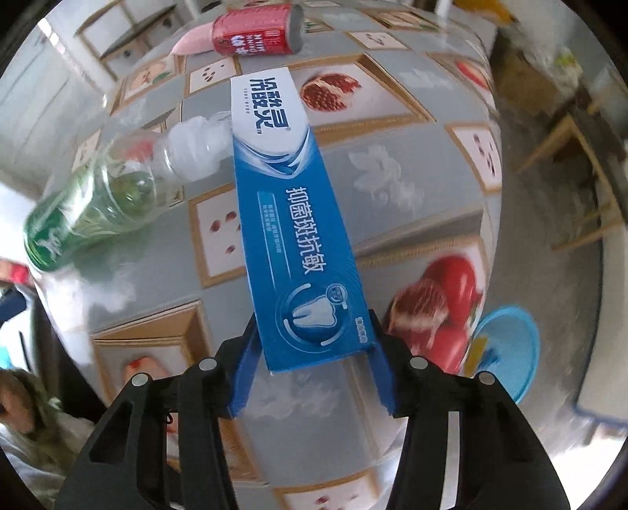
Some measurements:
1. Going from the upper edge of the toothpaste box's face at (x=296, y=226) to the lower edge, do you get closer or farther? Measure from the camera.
closer
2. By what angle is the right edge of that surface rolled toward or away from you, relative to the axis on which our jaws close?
2 deg away
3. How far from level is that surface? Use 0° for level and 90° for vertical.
8 deg
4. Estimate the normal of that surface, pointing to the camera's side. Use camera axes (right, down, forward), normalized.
(0.05, -0.31, -0.95)
